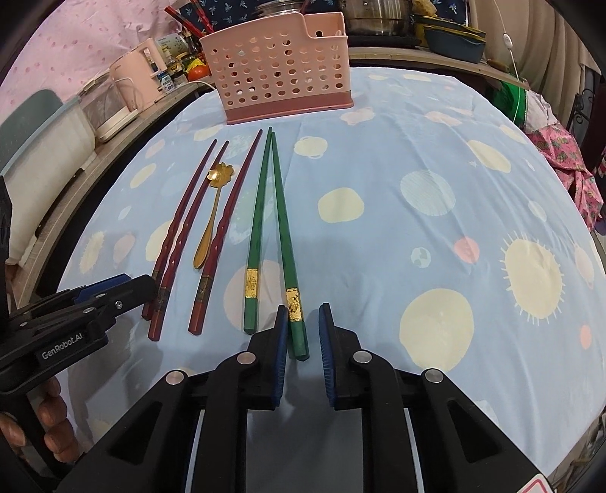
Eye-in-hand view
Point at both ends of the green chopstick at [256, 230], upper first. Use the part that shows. [271, 127] and [249, 334]
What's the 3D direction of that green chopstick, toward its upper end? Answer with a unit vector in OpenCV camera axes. (-0.04, -0.80, 0.59)
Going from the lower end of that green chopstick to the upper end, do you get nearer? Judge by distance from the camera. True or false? False
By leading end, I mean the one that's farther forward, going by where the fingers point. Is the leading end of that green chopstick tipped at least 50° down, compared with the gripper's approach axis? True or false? False
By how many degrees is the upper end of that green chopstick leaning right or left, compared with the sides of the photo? Right by 6°
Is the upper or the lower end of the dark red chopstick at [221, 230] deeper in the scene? Upper
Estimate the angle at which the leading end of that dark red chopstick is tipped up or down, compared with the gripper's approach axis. Up by 42°
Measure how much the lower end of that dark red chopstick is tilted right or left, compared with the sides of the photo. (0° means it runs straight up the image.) Left by 18°
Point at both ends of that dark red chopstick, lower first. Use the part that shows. [194, 334] and [261, 129]
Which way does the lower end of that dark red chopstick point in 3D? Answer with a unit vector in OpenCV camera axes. (-0.06, 0.82, -0.57)
